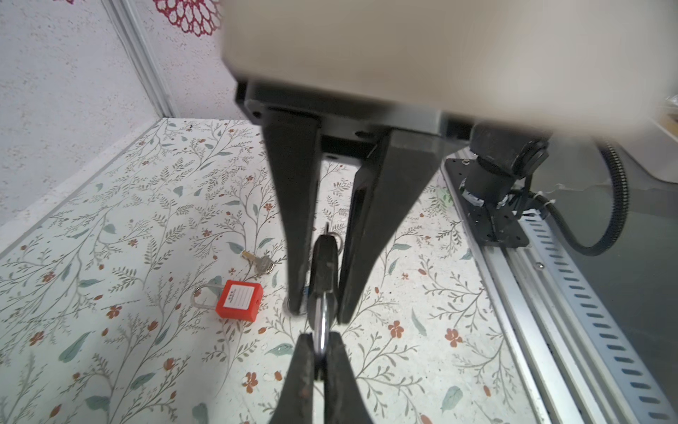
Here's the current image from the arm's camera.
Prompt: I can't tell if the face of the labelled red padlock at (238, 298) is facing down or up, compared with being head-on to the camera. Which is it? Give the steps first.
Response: Normal (right, down, forward): (0.05, -0.68, -0.73)
Result: up

